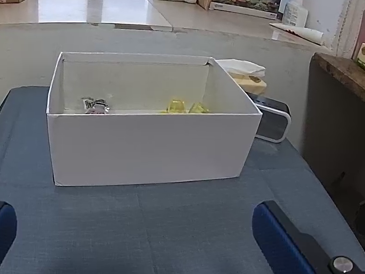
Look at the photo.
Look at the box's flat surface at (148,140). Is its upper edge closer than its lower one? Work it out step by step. Normal (right, down, forward): (0.27, 0.61, -0.75)
Result: yep
